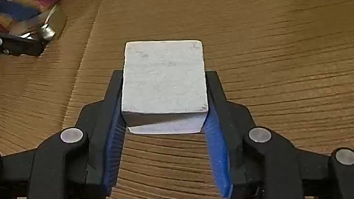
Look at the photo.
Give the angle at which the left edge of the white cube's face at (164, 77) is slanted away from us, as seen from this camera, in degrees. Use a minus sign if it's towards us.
3
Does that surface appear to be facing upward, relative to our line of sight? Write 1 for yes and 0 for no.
1
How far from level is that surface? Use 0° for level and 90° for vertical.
29 deg
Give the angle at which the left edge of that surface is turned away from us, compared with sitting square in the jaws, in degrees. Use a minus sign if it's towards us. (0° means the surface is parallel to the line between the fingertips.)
3
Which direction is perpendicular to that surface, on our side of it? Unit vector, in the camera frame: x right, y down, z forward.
(-0.01, -0.36, -0.93)
